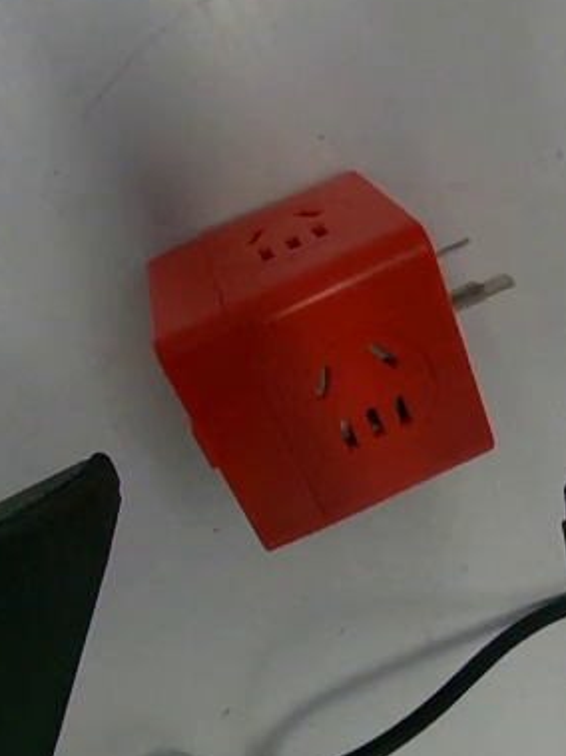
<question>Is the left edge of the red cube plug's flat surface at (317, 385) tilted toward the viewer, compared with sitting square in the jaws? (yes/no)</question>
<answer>Yes.</answer>
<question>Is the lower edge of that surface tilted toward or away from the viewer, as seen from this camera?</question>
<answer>Away from the viewer.</answer>
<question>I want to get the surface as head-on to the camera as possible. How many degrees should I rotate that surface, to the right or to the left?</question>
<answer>Turn it to the left by 12°.</answer>
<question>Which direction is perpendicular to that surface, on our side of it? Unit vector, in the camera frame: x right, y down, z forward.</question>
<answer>[0.15, 0.44, -0.88]</answer>
